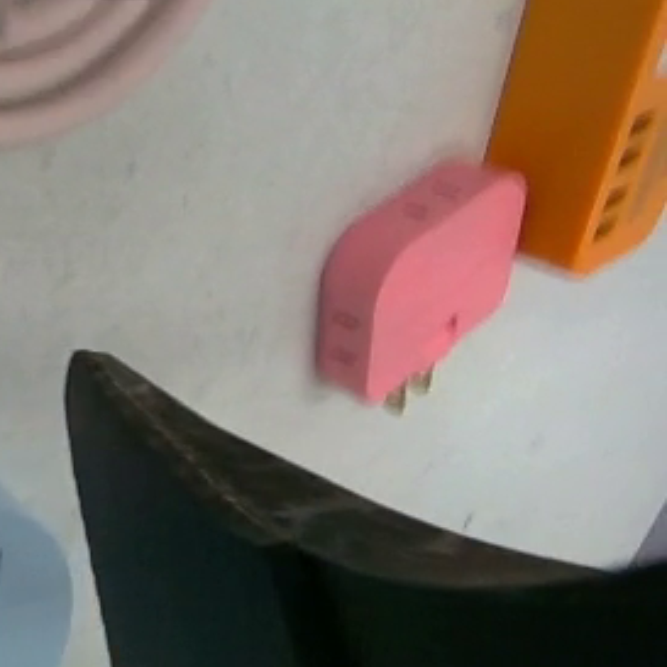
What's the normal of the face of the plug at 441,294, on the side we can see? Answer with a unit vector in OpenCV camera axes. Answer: [0.78, 0.44, -0.45]
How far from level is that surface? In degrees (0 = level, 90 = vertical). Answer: 1 deg.
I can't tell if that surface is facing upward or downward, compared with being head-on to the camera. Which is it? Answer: Downward.
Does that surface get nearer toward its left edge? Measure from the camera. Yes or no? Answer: Yes.
